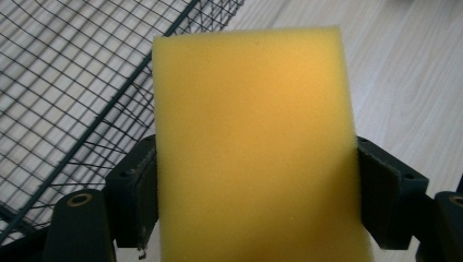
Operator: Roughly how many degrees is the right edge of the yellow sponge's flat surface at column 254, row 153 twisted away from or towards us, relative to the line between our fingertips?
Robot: away from us by 2°
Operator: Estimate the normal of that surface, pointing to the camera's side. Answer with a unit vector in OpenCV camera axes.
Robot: x=0.04, y=-0.04, z=-1.00
